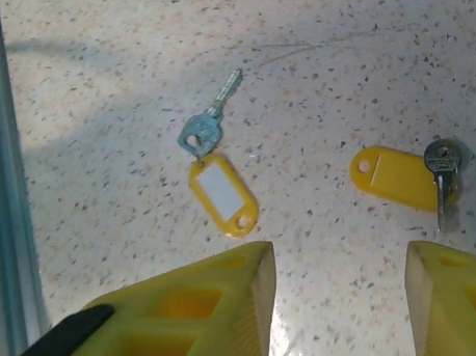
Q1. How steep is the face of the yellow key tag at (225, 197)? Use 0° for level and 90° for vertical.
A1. 3 degrees

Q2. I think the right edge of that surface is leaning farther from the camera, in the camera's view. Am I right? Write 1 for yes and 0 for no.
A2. 0

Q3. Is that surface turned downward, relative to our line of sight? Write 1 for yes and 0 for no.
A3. 0

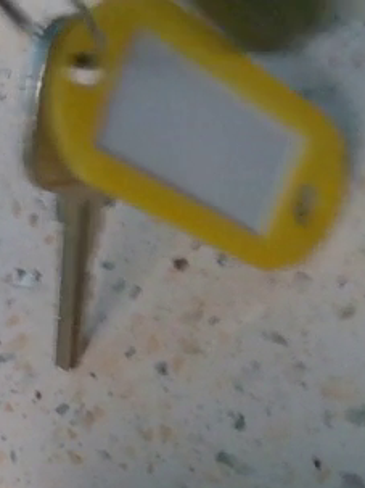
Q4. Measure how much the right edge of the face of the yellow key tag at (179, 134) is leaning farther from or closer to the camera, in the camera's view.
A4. Farther from the camera by 40 degrees

